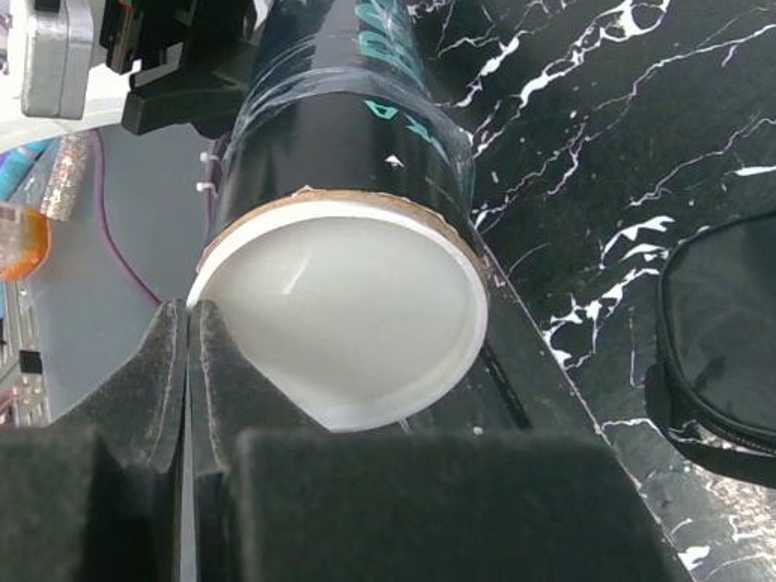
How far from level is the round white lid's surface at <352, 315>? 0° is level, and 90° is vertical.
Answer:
55 deg
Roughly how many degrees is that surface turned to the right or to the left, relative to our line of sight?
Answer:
5 deg right
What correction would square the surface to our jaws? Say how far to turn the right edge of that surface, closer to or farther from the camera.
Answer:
turn it 8 deg farther from the camera
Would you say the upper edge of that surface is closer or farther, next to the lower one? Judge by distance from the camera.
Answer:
closer
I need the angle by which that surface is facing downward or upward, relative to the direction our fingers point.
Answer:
25 deg up
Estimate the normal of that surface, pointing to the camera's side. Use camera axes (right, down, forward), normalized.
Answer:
(0.12, 0.50, -0.86)
